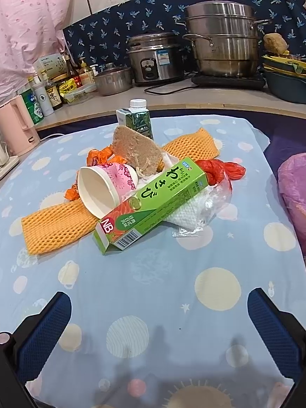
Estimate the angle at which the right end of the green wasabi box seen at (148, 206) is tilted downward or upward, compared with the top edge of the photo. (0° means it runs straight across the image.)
Up by 40 deg.

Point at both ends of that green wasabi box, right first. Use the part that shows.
(199, 164) and (98, 248)

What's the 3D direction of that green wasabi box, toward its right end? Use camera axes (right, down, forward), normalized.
[0.77, -0.64, 0.01]

